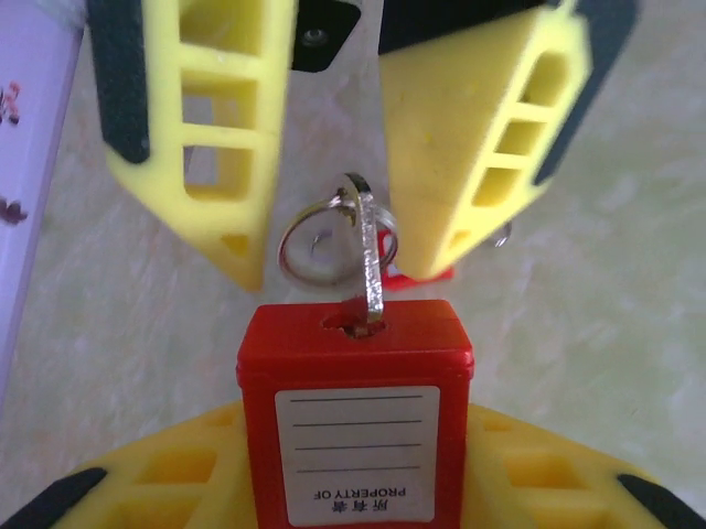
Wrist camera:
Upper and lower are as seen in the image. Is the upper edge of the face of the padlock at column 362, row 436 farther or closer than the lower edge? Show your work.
Normal (right, down, forward): (0.01, 0.28, -0.96)
Result: closer
